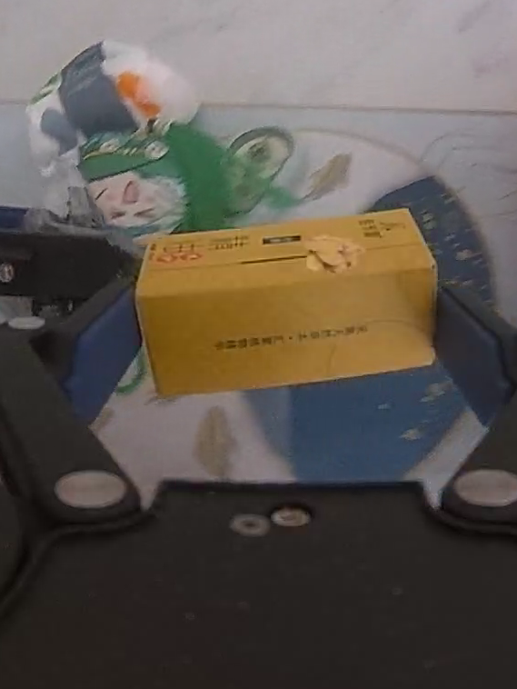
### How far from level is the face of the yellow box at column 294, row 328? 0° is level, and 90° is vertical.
59°.

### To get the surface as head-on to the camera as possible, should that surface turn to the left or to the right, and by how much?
Turn it 7° left.

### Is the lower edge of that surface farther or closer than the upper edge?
Farther.

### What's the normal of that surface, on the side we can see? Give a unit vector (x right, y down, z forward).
[0.06, 0.46, -0.88]

